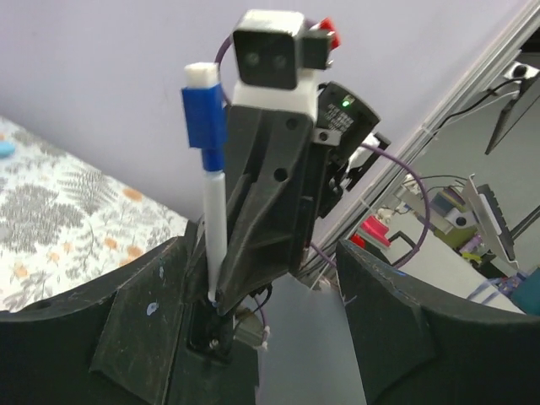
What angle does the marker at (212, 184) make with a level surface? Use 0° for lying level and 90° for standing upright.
55 degrees

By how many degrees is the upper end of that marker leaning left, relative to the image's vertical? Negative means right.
4

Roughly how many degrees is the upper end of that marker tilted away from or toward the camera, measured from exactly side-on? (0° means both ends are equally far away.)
toward by 28 degrees

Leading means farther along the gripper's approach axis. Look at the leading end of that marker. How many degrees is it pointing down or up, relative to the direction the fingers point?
up by 68 degrees

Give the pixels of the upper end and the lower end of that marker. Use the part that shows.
(204, 62) and (220, 301)

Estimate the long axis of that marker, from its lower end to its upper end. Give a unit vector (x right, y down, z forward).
(0.02, -0.88, -0.47)

